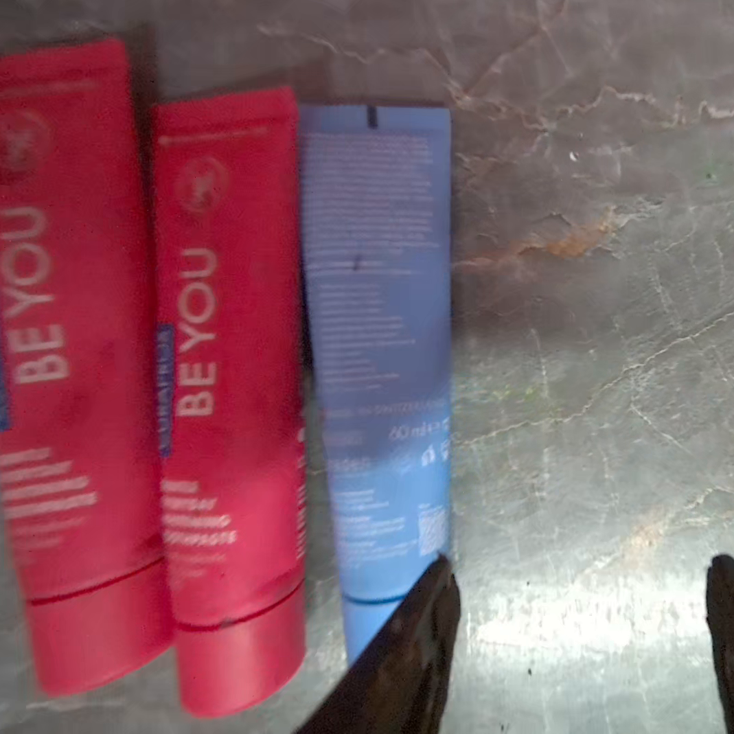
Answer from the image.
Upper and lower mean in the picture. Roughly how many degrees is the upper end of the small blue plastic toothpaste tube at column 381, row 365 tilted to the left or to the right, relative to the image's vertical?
3 degrees to the left
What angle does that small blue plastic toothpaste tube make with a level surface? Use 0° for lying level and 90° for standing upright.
9 degrees
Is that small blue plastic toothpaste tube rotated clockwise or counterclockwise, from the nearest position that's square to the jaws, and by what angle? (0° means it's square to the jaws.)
6 degrees counterclockwise
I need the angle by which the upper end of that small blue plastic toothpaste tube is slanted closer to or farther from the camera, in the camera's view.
2 degrees farther from the camera
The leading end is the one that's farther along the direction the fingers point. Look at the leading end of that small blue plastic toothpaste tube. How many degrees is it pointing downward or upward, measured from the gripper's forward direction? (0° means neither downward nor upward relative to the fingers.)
58 degrees upward
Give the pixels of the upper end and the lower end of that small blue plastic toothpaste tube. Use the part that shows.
column 367, row 98 and column 397, row 648
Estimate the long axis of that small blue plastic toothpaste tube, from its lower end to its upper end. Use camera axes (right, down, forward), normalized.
[-0.07, -1.00, 0.03]
